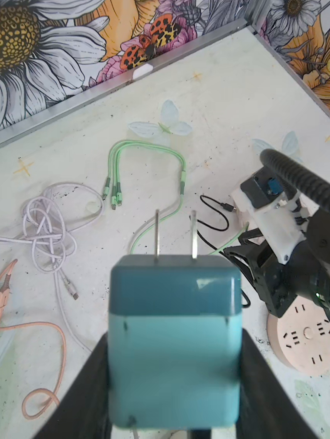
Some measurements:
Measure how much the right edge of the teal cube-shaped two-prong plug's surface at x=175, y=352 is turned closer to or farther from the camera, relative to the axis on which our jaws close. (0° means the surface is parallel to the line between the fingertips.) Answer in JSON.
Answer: {"direction": "farther", "degrees": 2}
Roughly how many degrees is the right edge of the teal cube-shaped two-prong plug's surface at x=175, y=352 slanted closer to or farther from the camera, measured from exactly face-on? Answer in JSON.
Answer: {"direction": "farther", "degrees": 4}
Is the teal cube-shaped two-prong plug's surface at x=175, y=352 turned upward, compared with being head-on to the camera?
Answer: No
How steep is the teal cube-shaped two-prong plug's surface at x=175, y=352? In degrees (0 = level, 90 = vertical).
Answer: 22 deg
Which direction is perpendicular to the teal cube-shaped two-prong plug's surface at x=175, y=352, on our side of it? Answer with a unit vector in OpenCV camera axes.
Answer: [0.01, 0.08, -1.00]
